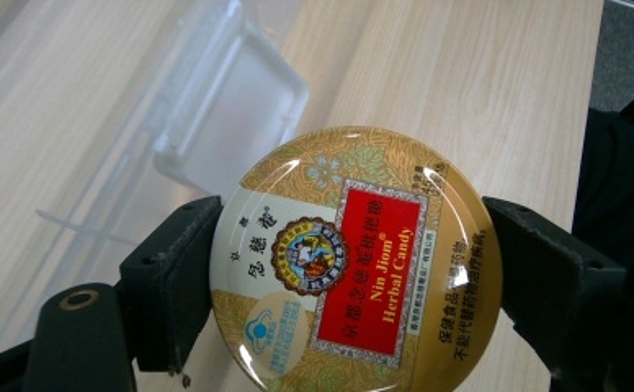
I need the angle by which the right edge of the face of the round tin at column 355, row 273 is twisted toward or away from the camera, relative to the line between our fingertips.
1 degree toward.
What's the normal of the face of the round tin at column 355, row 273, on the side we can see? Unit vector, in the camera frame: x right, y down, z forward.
x=-0.03, y=-0.10, z=-0.99
